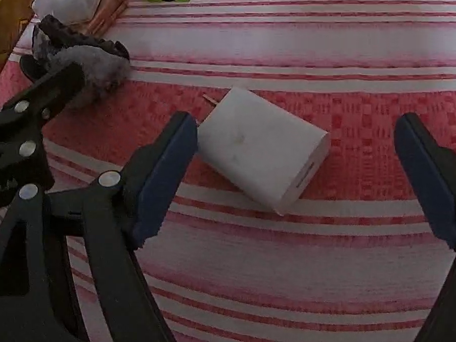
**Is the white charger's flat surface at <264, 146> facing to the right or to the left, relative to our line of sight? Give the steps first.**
Normal (right, down, forward): x=-0.34, y=-0.26, z=-0.91
Result: to the left

